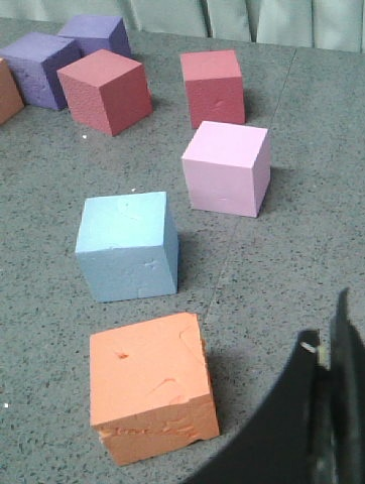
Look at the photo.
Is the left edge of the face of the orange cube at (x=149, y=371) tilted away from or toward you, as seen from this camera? Away.
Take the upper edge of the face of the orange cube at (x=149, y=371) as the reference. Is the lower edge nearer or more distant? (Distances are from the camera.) Nearer.
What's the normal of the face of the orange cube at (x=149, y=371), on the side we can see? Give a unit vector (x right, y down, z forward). x=-0.13, y=-0.68, z=-0.72
